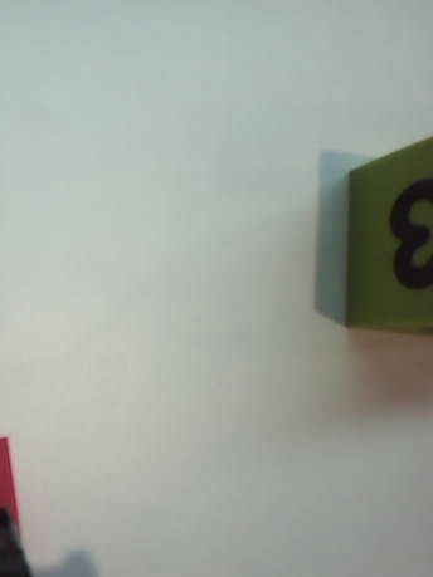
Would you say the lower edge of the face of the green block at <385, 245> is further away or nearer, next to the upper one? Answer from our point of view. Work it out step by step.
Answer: Normal (right, down, forward): (-0.89, -0.09, -0.44)
Result: nearer
